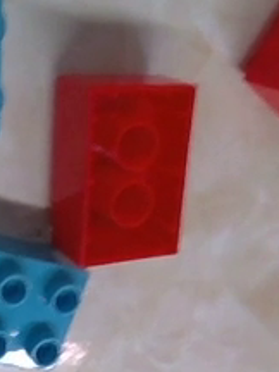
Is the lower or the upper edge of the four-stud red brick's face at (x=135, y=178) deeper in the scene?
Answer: lower
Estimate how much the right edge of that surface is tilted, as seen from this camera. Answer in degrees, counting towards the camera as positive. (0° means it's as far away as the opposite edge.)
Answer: -27
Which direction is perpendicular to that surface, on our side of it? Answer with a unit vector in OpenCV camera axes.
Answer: [0.45, 0.26, -0.86]
